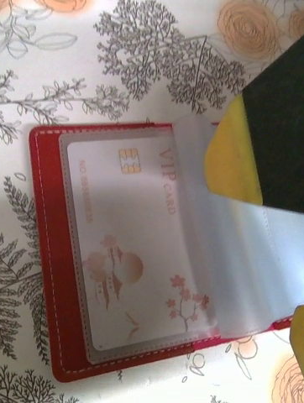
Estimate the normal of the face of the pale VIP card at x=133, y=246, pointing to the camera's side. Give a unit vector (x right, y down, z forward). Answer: [0.29, -0.21, -0.93]
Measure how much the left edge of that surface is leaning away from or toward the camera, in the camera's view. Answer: Toward by 14 degrees
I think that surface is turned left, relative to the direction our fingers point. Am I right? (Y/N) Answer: N
